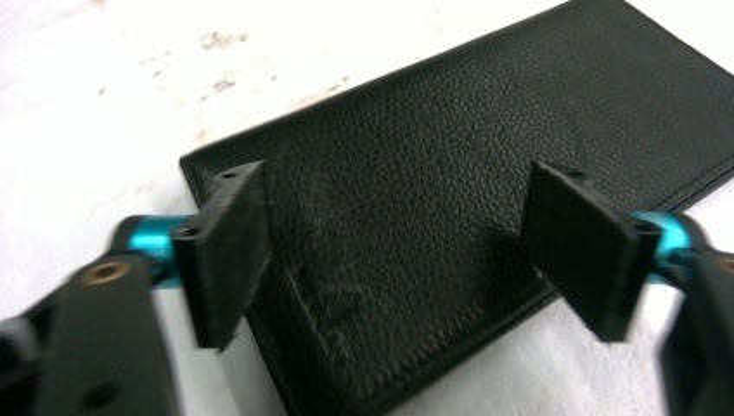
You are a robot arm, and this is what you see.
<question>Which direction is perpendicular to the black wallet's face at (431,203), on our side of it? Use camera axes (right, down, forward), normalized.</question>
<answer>x=0.00, y=-0.45, z=-0.89</answer>
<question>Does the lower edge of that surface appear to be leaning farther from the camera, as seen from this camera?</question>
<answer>No.</answer>
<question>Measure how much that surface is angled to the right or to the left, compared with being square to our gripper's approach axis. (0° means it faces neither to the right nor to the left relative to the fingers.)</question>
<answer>0°.</answer>
